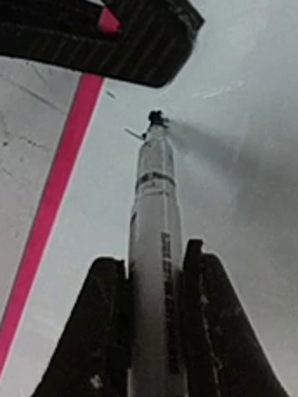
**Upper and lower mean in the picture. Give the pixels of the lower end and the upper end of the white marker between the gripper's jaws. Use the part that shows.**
<154, 396> and <156, 113>

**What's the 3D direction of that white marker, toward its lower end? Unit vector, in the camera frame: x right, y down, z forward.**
[-0.01, 0.60, -0.80]

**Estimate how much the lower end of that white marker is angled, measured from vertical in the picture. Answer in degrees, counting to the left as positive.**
0

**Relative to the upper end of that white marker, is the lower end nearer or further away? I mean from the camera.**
nearer

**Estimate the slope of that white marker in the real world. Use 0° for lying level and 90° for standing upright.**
30°

